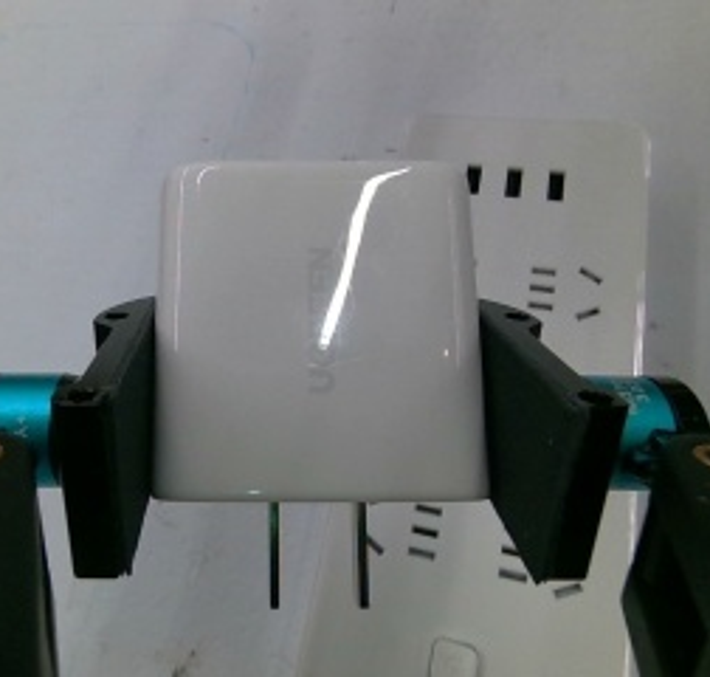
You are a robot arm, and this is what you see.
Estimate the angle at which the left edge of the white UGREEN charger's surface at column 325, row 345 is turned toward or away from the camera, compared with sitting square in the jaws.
away by 3 degrees

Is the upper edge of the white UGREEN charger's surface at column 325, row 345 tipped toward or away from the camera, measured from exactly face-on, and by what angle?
away by 7 degrees

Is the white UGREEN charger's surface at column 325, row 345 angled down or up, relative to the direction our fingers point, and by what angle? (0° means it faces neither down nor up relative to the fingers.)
up by 25 degrees

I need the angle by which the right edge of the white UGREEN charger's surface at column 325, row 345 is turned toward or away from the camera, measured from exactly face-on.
away by 4 degrees

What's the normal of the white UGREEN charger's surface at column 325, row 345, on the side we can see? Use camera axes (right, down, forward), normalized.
(0.11, -0.14, -0.98)

